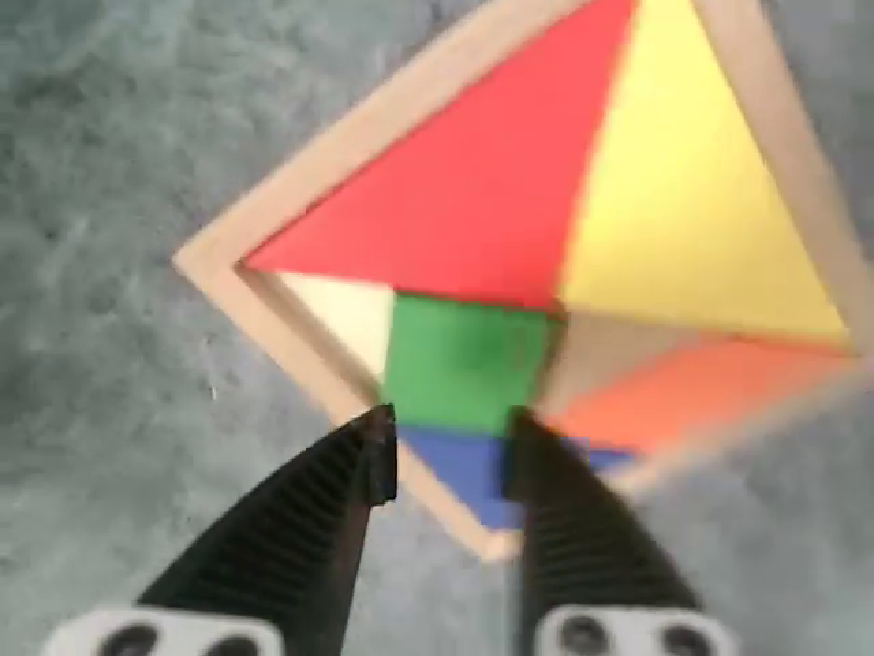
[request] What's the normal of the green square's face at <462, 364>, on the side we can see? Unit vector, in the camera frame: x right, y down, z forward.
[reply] x=-0.04, y=0.47, z=-0.88
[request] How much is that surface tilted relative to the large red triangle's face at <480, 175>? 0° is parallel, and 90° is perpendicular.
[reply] 1°.
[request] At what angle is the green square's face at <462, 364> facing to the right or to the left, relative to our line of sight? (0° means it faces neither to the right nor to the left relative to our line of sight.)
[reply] 0°.
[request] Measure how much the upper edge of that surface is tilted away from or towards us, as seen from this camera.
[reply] Towards us by 31°.
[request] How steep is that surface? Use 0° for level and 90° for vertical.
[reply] 3°.
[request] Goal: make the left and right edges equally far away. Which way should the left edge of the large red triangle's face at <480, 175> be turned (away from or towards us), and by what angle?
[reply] 0°.
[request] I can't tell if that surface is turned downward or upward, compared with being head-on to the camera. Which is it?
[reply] Downward.
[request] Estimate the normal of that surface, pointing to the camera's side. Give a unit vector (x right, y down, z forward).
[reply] x=-0.06, y=0.49, z=-0.87
